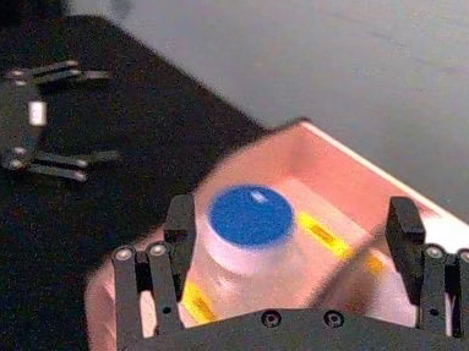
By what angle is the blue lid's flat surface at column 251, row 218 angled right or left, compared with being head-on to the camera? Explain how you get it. Normal (right, down, forward): x=0.04, y=-0.78, z=-0.62
Result: Right by 5°.
